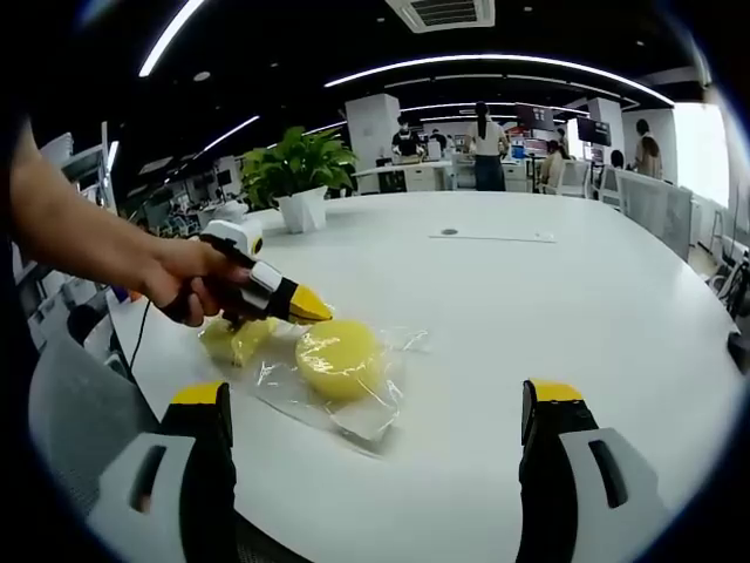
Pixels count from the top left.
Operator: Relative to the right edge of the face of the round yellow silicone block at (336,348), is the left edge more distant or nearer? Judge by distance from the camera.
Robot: more distant
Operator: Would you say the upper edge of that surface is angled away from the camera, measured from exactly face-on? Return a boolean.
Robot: true
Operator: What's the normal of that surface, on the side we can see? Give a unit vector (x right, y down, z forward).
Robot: [-0.18, -0.82, -0.55]
